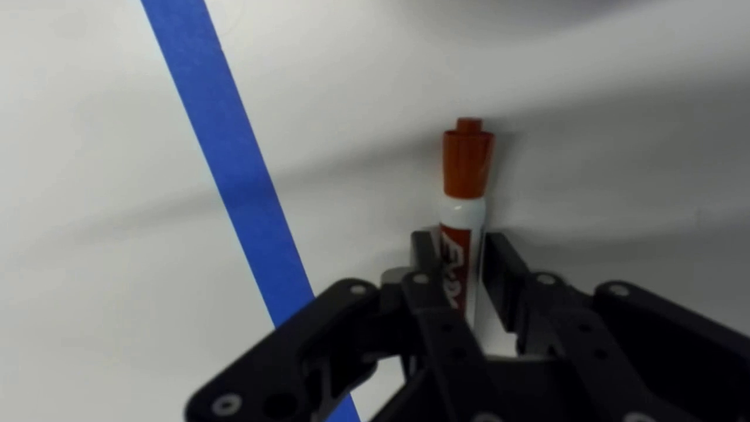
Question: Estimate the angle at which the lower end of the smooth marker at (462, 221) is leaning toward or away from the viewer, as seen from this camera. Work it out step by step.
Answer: Ends: lower (457, 325); upper (468, 118)
Axis, upper to lower (right, down, forward): [0.02, 0.94, 0.34]
Result: 23 degrees away.

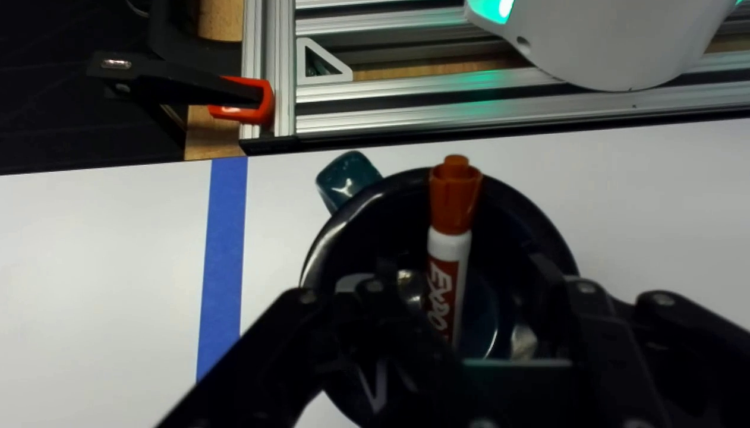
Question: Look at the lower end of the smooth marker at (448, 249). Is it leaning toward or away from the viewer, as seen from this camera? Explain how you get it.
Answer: Ends: lower (438, 345); upper (458, 155)
Axis, upper to lower (right, down, forward): [0.00, 0.88, 0.48]
Result: Away.

